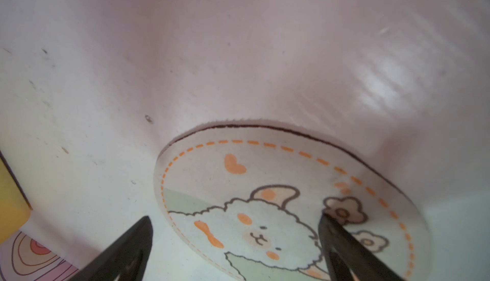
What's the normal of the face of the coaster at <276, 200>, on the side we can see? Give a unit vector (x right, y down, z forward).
(-0.29, 0.57, -0.77)
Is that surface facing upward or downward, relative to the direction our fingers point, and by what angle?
Downward by 7°.
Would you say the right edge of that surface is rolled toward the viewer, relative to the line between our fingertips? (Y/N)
Y
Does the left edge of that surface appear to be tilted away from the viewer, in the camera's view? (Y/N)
Y
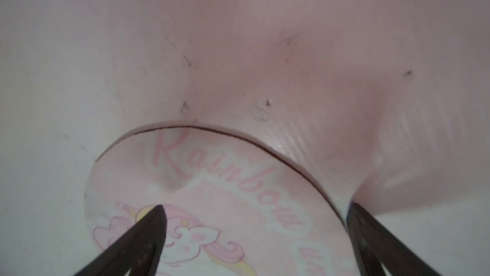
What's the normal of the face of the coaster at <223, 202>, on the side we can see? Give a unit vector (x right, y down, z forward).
(-0.24, 0.46, -0.85)
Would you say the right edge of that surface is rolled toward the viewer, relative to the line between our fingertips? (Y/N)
Y
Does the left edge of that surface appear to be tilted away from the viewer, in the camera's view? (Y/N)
Y
